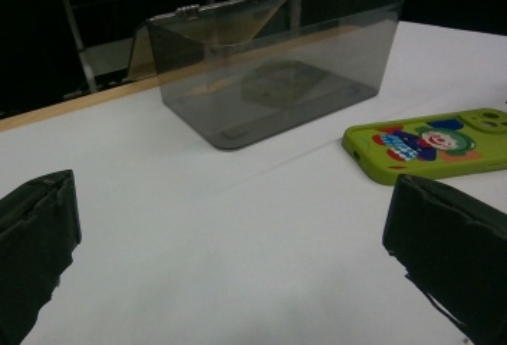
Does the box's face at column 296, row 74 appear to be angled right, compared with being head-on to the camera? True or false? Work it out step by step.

Normal (right, down, forward): (0.57, 0.49, -0.66)
Result: true

